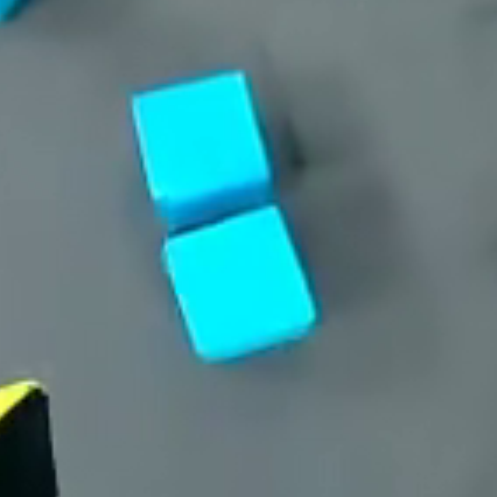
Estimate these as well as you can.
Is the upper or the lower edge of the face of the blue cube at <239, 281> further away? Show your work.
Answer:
Normal (right, down, forward): [-0.03, -0.20, -0.98]
Result: Upper
